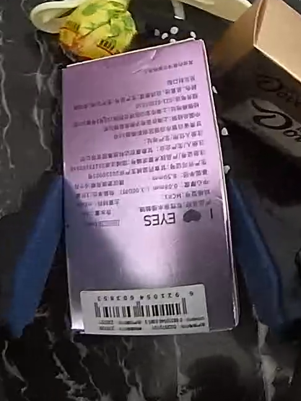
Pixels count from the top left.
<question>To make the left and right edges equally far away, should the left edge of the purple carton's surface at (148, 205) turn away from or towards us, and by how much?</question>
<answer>turn it towards us by 7°</answer>
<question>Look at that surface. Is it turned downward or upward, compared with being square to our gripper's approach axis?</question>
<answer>upward</answer>
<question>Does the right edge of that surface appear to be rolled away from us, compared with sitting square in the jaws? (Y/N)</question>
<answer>N</answer>
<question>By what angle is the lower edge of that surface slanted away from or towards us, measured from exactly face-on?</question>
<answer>towards us by 5°</answer>
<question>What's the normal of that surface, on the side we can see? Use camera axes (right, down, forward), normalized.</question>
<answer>(-0.12, -0.10, -0.99)</answer>
